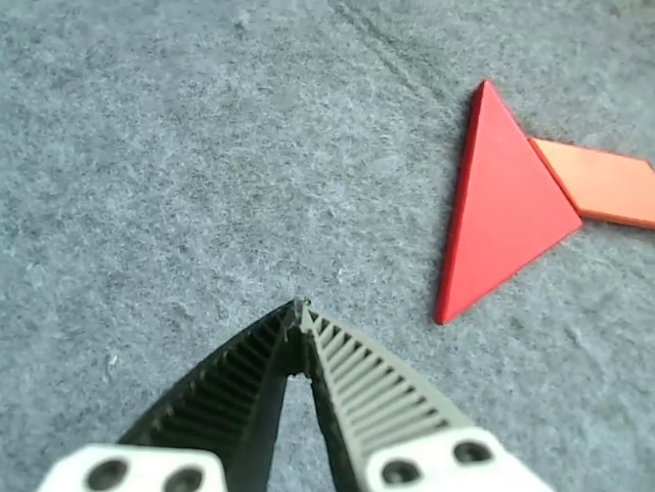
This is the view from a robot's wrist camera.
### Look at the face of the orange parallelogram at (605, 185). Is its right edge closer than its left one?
no

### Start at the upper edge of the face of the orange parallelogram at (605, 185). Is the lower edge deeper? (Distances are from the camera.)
no

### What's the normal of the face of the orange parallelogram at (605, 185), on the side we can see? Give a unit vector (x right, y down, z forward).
[0.11, -0.13, -0.99]

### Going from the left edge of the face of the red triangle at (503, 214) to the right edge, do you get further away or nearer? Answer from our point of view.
further away

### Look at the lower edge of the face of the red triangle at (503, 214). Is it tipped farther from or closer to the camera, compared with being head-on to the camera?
closer

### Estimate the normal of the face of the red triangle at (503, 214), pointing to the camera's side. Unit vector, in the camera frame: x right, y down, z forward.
[0.11, -0.12, -0.99]

